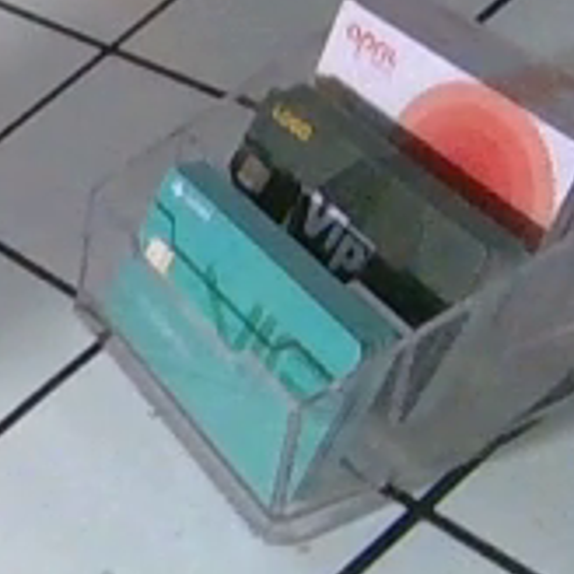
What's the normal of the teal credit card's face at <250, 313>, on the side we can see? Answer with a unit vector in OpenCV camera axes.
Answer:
[-0.75, -0.03, -0.66]
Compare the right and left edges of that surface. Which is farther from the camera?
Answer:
the left edge
